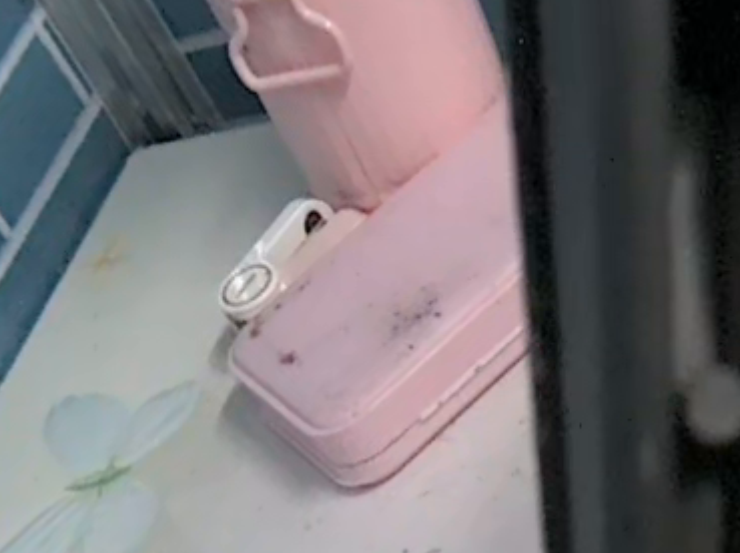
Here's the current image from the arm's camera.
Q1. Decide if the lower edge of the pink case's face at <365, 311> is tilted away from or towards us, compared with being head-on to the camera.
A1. Towards

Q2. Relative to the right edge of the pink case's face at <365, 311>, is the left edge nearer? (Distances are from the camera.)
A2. No

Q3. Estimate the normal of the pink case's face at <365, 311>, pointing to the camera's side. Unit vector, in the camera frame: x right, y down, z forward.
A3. x=-0.45, y=-0.75, z=-0.49

